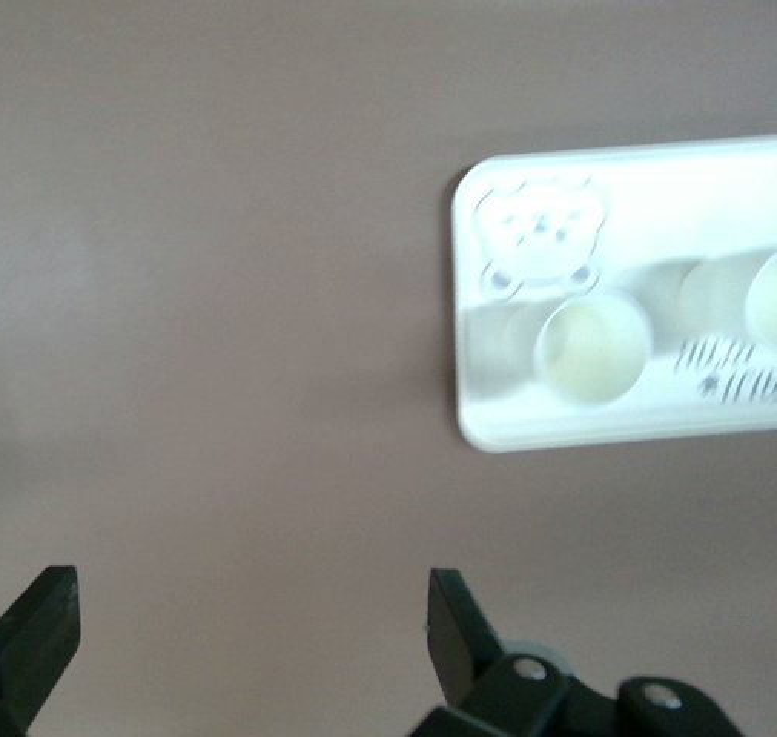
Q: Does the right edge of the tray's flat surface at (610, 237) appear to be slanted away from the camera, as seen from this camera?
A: Yes
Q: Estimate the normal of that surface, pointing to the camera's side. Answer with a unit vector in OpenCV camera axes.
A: (0.20, 0.15, -0.97)
